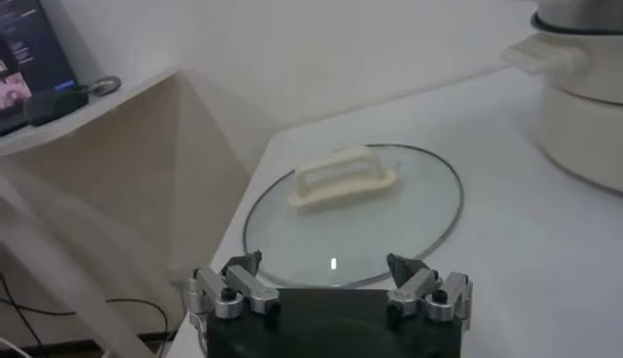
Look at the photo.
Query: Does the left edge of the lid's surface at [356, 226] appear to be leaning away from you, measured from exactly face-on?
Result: yes
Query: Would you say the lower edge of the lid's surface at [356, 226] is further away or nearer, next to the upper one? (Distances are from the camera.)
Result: nearer
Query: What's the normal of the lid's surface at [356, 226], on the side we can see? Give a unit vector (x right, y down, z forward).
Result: [-0.32, -0.81, -0.49]
